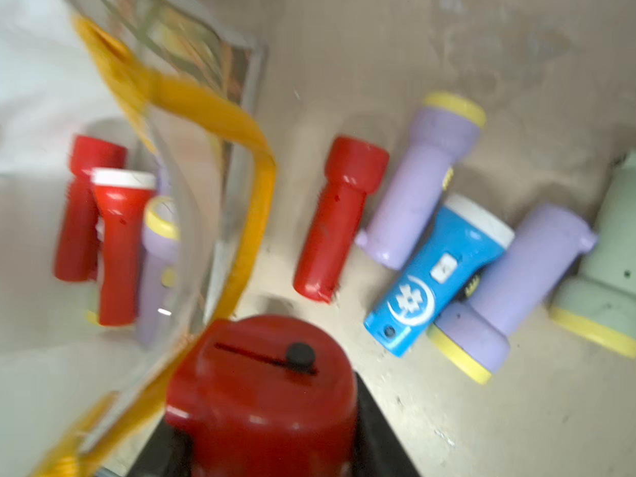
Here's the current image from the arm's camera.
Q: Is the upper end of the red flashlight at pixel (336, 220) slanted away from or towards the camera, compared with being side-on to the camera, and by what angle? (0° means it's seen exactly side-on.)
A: towards the camera by 6°
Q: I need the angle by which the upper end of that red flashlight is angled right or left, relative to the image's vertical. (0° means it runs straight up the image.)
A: right by 20°
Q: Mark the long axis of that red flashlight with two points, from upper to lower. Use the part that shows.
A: (364, 141) and (308, 298)
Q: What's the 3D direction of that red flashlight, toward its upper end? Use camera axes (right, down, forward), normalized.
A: [0.35, -0.92, -0.16]
